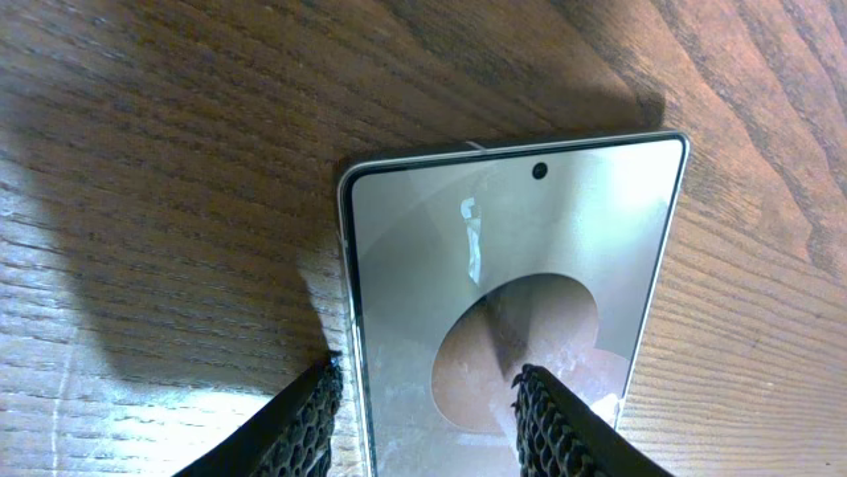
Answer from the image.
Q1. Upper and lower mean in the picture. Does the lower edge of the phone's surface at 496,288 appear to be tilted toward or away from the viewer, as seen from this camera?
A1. Away

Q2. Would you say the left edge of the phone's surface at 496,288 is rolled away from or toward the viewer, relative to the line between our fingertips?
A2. Toward

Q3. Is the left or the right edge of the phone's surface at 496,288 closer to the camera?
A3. Left

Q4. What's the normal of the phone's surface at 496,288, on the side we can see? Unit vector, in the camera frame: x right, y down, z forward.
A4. (0.30, 0.41, -0.86)

